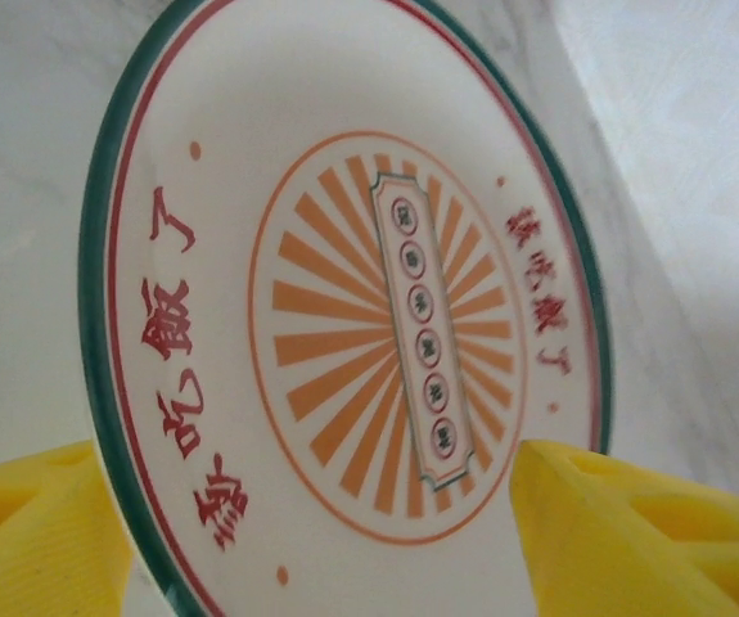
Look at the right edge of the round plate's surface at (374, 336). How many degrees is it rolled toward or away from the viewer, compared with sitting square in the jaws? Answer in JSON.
{"direction": "away", "degrees": 37}
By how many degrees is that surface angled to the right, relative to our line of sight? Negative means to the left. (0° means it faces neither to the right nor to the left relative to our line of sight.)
42
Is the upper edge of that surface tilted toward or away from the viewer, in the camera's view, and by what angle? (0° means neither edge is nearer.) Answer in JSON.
{"direction": "away", "degrees": 10}
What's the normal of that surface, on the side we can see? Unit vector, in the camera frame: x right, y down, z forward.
x=0.65, y=-0.17, z=-0.74
